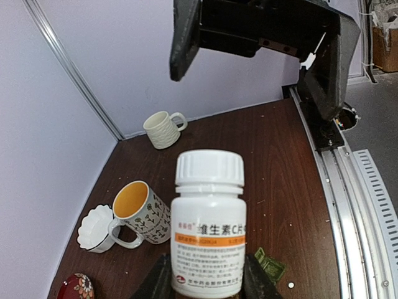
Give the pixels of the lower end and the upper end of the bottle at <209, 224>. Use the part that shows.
<205, 298> and <212, 149>
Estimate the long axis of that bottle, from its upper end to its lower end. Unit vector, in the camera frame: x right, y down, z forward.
(-0.05, 0.95, -0.30)
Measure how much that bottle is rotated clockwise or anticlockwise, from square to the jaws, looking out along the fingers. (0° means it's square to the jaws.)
Clockwise by 3°.
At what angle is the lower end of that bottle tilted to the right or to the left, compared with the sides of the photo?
Left by 3°.
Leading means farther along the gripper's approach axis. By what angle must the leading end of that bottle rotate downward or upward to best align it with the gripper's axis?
Turn it down by 50°.
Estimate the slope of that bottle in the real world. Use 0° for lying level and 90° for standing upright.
28°.
